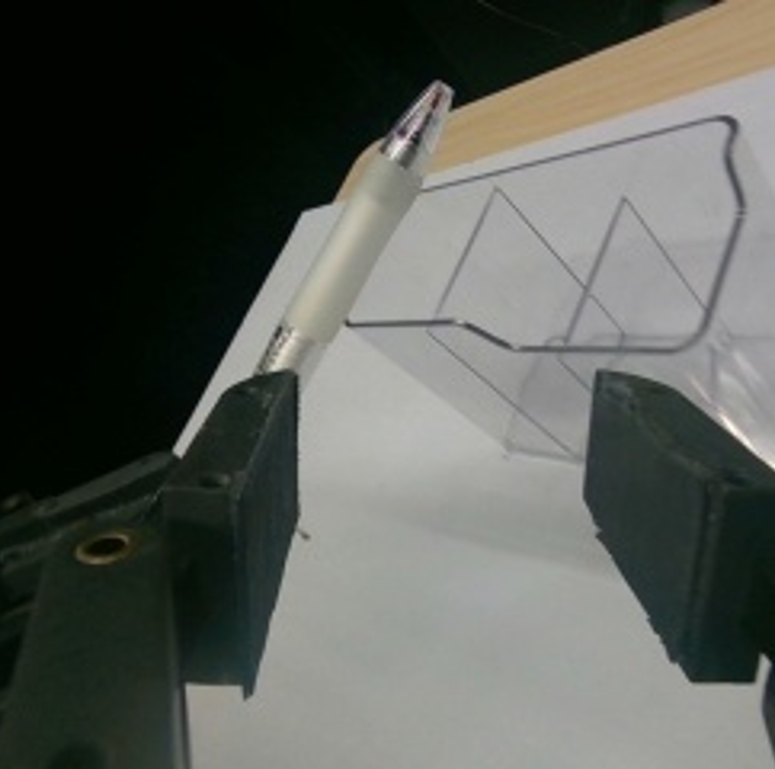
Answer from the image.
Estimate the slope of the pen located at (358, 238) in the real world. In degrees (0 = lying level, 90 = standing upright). 13°
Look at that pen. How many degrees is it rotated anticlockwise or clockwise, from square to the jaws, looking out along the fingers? Clockwise by 30°
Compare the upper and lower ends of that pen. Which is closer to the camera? Upper
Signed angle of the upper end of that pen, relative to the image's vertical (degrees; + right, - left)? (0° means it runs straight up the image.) 30
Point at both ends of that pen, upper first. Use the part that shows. (446, 85) and (276, 381)
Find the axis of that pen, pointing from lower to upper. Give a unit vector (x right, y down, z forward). (0.51, -0.80, -0.31)
